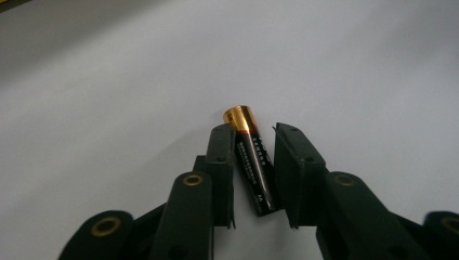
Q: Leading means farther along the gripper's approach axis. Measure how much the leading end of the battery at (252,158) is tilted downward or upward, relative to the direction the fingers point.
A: Up by 52°.
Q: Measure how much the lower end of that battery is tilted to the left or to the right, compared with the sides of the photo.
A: Right by 16°.
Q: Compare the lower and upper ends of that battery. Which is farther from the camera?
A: Upper.
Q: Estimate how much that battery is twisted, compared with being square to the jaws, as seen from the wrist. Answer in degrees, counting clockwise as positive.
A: -17
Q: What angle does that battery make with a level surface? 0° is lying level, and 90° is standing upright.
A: 3°.
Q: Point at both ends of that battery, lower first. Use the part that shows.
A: (268,214) and (238,106)
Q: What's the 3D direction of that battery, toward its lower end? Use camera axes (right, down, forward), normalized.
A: (0.23, 0.91, -0.33)
